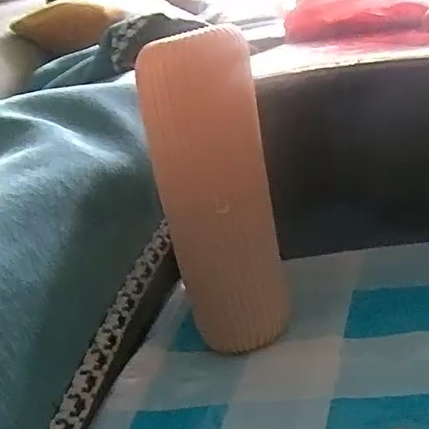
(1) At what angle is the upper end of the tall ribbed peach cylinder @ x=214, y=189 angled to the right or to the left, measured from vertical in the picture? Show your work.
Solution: Ends: upper x=190, y=30; lower x=248, y=350
Result: 10 degrees to the left.
